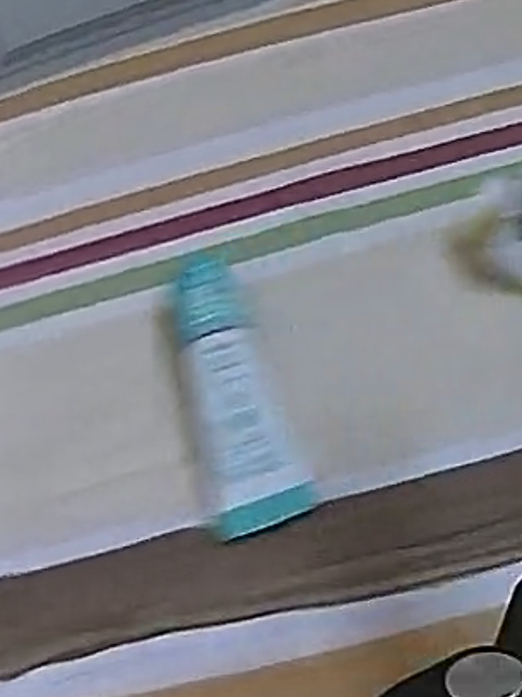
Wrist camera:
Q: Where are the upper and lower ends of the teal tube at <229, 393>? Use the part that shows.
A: <194, 253> and <270, 530>
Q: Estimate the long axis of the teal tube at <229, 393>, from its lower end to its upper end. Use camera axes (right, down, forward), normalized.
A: x=-0.22, y=-0.72, z=0.65
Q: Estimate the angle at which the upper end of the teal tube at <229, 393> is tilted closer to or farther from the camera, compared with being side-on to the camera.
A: farther from the camera by 40 degrees
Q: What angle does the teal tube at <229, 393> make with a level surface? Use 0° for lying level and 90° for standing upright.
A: 8 degrees
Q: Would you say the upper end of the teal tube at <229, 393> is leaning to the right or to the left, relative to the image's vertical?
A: to the left
